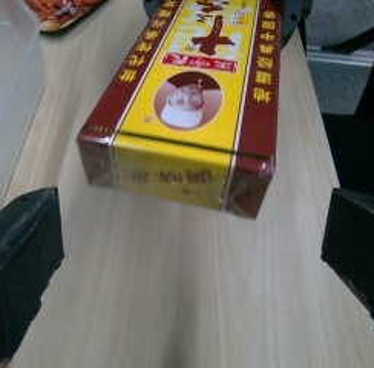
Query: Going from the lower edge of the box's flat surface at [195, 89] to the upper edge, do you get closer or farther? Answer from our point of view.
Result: farther
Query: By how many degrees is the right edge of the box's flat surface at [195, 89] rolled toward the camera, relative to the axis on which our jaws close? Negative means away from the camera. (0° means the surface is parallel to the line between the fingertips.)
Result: 1
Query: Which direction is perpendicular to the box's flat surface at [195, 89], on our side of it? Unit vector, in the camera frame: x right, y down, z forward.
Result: x=0.04, y=-0.56, z=-0.83
